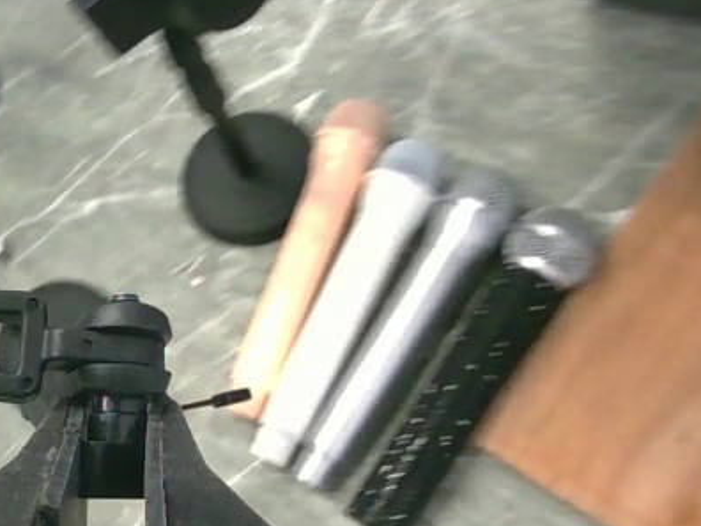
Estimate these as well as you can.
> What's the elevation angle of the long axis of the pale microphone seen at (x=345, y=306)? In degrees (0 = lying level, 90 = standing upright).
5 degrees
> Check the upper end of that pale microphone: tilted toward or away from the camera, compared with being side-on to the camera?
Away
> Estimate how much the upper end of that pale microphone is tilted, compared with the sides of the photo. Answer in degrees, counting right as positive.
26
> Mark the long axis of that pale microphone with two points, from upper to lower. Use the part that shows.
(x=425, y=142) and (x=269, y=463)
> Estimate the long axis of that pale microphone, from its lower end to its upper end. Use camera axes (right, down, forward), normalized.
[0.41, -0.88, 0.23]
